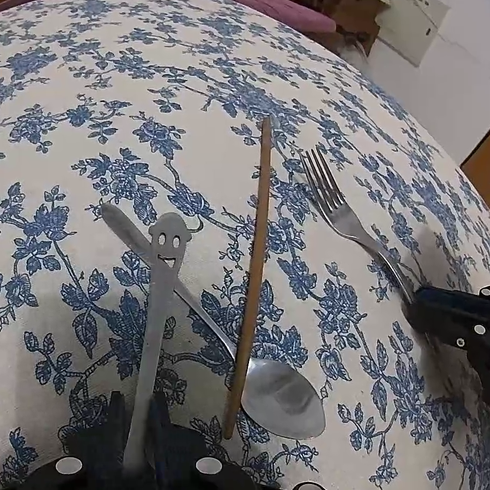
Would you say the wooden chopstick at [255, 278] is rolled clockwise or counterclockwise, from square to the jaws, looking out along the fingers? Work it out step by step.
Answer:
Ends: upper [266, 117]; lower [225, 438]
Axis, lower to upper (right, down, forward): (0.12, -0.80, 0.59)
Fingers: (-0.32, -0.04, 0.94)
Result: clockwise
